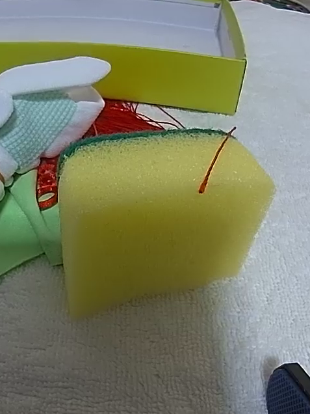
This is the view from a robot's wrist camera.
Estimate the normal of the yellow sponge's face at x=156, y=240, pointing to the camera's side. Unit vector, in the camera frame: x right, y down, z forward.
x=0.27, y=0.68, z=-0.68

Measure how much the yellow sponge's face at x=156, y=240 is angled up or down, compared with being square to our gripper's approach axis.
down by 35 deg

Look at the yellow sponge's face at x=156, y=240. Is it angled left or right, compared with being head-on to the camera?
right

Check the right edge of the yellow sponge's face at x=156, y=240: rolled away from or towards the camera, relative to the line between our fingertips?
away

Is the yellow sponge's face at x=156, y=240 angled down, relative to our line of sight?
yes

